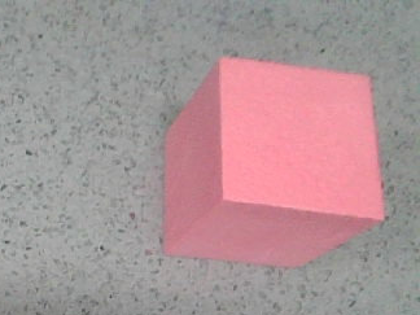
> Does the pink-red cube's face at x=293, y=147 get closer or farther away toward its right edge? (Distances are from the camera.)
farther away
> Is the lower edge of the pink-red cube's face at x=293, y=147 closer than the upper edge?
yes
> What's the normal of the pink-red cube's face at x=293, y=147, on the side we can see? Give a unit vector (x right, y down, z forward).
(0.38, -0.45, -0.81)
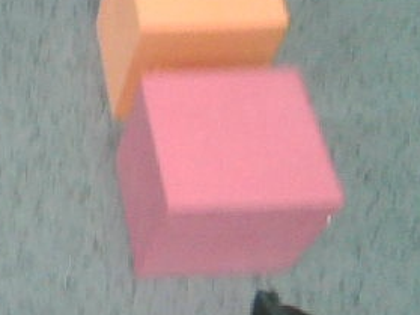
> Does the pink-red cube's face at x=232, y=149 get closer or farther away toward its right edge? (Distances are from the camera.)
farther away
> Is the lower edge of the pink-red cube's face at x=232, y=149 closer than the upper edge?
yes
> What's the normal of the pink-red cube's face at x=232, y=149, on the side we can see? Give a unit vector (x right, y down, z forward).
(0.25, -0.55, -0.80)
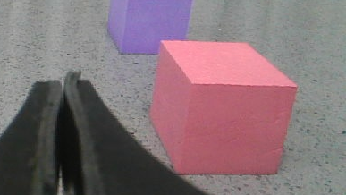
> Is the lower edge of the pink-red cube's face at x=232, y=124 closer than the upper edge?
no
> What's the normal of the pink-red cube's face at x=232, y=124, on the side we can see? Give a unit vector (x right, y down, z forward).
(0.29, 0.47, -0.83)
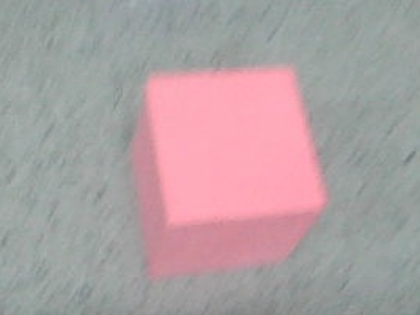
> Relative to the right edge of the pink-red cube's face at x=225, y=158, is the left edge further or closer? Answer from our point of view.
closer
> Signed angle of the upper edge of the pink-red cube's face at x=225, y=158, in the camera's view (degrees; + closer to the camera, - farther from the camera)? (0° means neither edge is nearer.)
-27
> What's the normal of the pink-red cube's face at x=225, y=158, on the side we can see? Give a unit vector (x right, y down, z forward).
(0.18, -0.44, -0.88)
